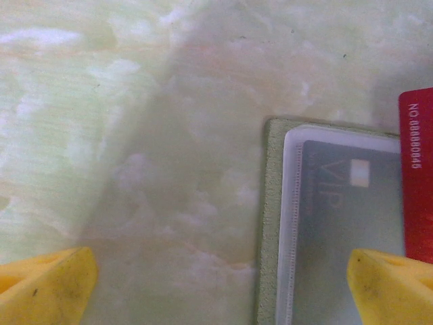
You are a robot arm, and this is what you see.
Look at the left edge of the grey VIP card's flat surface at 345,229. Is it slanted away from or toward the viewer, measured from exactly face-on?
toward the viewer
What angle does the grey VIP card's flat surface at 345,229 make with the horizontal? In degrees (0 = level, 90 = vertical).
4°
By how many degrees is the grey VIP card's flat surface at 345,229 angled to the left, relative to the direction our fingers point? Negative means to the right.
-11
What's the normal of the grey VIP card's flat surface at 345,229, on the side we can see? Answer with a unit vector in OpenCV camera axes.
(0.14, -0.08, -0.99)
